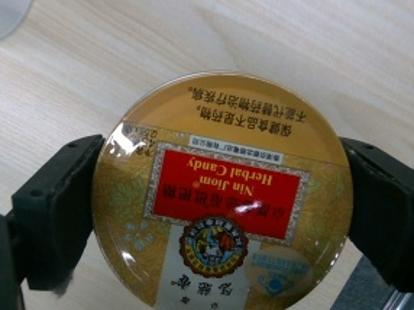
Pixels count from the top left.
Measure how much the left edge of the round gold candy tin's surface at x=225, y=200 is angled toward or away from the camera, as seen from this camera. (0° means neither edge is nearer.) 7° toward
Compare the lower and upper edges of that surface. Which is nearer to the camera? upper
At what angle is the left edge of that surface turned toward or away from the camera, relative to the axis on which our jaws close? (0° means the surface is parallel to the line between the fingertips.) 0°
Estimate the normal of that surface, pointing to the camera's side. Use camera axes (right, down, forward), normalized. [0.06, 0.18, -0.98]
